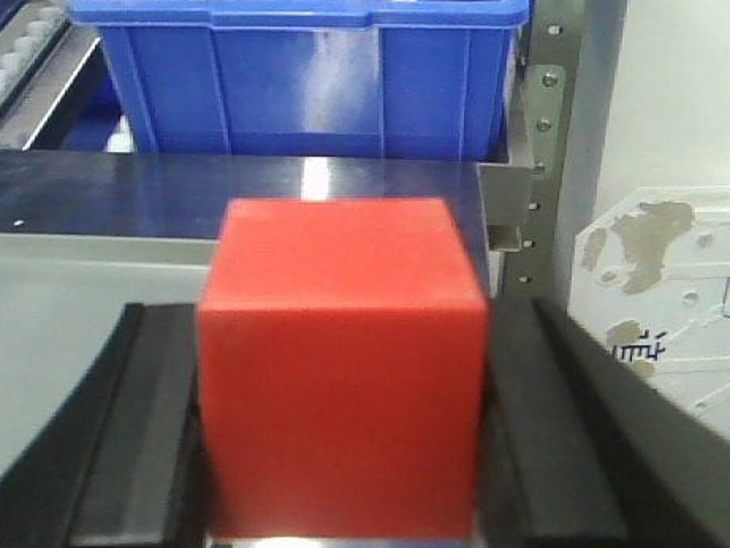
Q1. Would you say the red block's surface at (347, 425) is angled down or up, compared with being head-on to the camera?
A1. Down

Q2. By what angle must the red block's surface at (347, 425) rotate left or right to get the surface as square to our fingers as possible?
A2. Turn it 4° left

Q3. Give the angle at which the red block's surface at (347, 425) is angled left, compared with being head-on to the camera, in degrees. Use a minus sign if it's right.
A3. -7

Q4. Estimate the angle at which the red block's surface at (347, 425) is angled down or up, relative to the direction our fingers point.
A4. 3° down

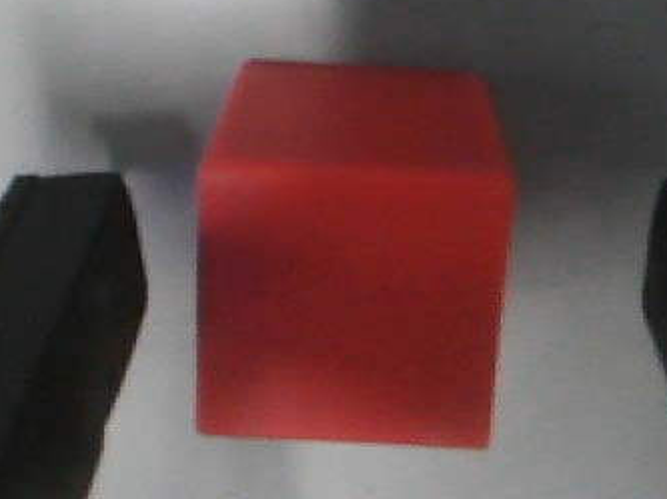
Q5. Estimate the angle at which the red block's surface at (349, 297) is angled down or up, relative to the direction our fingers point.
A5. 8° up

